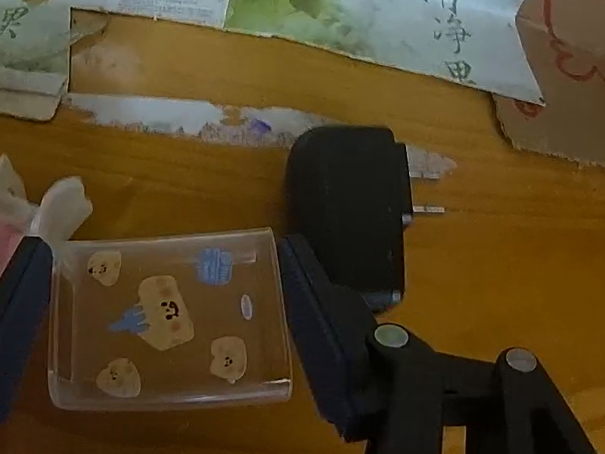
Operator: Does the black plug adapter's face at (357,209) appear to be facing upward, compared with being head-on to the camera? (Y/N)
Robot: Y
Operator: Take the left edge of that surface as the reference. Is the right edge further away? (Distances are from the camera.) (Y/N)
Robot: Y
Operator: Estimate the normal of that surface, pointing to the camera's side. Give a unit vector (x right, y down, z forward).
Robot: (0.11, -0.37, -0.92)
